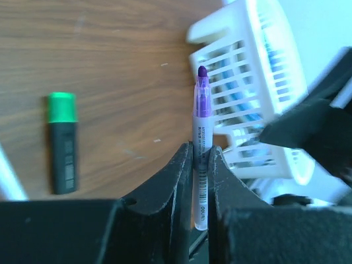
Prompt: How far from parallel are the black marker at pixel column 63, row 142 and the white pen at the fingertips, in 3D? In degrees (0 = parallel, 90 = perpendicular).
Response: 29°

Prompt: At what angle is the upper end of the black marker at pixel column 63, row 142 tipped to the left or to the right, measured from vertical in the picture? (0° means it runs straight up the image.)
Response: to the left by 3°

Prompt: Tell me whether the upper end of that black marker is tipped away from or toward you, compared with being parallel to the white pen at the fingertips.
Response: away from me

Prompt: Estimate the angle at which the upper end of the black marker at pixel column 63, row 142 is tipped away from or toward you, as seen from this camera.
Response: away from me by 2°

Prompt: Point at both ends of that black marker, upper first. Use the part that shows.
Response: column 61, row 92 and column 66, row 193

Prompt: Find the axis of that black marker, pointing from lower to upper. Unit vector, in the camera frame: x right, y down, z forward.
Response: [-0.11, -0.99, 0.04]

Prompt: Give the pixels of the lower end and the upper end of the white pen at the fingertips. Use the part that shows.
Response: column 198, row 230 and column 204, row 66

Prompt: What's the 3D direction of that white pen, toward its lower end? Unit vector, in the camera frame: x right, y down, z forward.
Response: [0.01, 0.89, 0.45]

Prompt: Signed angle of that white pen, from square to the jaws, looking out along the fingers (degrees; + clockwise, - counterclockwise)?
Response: 3

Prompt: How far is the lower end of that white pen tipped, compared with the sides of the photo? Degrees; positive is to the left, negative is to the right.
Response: 2

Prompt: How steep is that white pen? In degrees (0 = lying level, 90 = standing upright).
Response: 24°

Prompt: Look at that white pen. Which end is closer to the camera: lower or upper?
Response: the upper end

